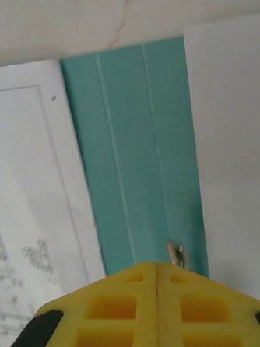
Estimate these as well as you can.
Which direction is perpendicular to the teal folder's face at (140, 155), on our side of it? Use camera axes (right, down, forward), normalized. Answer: x=-0.42, y=0.36, z=-0.84
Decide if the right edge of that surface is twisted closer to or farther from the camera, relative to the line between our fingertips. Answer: Closer to the camera.
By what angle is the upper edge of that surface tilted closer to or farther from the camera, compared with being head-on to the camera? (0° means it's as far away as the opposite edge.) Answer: Closer to the camera by 19°.
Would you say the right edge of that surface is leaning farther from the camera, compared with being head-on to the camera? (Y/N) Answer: N
